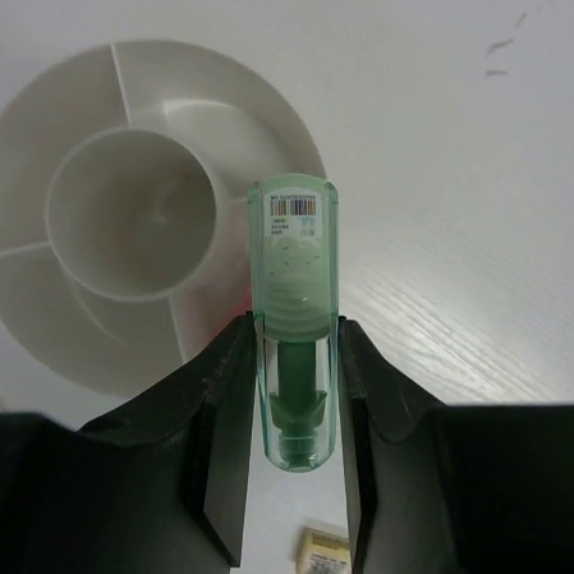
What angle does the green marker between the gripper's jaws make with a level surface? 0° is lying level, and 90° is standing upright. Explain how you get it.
Ends: upper (293, 174); lower (298, 471)
Axis, lower to upper (right, down, forward): [-0.02, -0.99, -0.16]
Up: [-0.01, 0.03, -1.00]
Result: 8°
